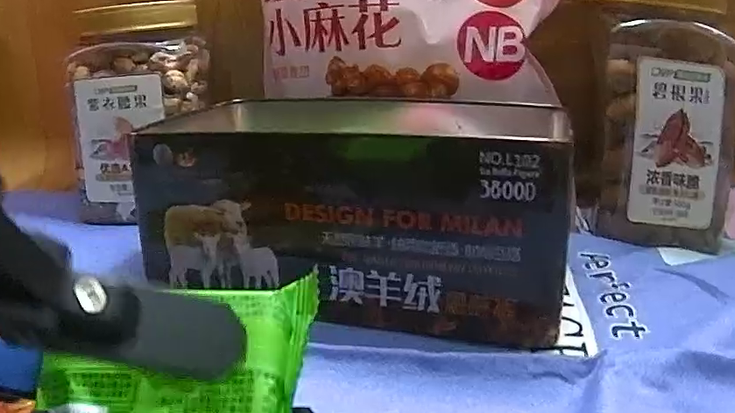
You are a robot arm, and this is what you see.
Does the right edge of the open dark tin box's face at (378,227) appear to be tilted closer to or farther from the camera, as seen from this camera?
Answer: closer to the camera
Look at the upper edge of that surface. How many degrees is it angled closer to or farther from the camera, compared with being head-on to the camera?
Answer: 17 deg closer to the camera
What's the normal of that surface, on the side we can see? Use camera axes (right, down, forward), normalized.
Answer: x=-0.27, y=0.26, z=-0.93
